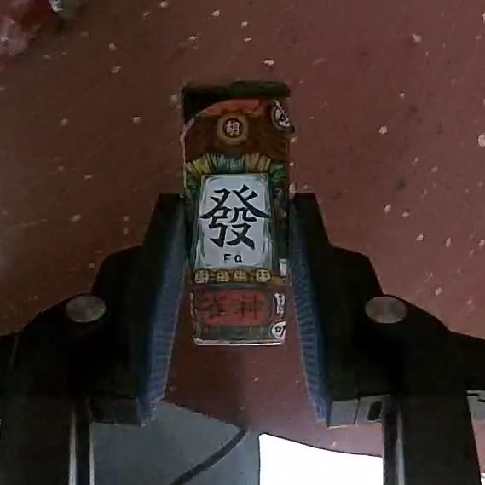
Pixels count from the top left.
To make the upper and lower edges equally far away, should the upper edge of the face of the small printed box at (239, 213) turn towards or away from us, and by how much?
turn it 13° away from us
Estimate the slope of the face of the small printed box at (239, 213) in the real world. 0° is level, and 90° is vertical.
16°
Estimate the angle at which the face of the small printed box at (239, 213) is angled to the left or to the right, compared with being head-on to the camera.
2° right
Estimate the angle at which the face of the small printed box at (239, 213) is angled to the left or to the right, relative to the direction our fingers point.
1° right
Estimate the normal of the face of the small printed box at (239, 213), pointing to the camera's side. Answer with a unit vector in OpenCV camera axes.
(0.03, 0.27, -0.96)
